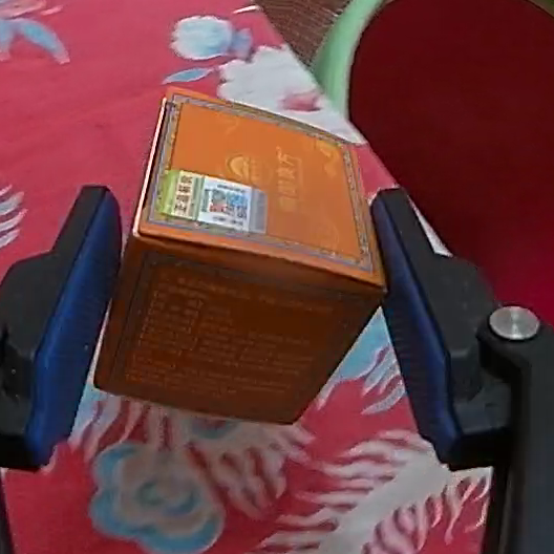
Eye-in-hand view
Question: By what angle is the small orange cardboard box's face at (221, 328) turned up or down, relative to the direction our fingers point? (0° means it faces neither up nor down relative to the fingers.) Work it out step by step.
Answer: Normal (right, down, forward): (0.03, 0.72, -0.69)
Fingers: (-0.05, -0.60, 0.80)
Result: 9 degrees down.

